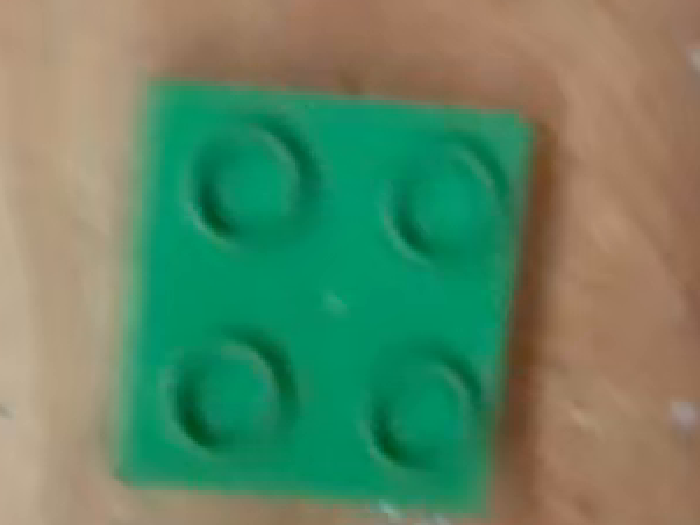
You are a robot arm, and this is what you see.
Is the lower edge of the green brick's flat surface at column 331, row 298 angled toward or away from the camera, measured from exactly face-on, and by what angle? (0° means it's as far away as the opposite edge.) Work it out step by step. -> Normal (right, down, forward): (0.22, 0.07, -0.97)
Result: Away from the camera by 6 deg.
